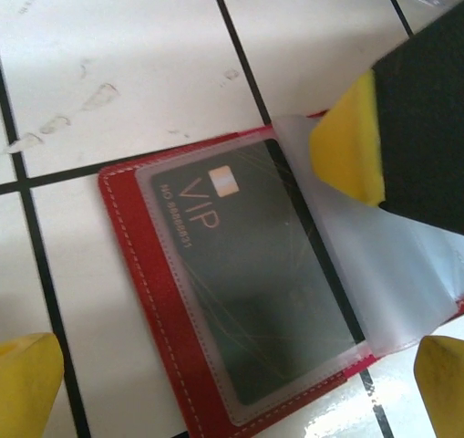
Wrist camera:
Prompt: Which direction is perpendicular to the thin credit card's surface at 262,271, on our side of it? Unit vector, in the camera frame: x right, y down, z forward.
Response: (0.19, -0.27, -0.94)

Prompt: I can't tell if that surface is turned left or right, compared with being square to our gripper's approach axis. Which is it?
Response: Right

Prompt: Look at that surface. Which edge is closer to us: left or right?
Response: Left

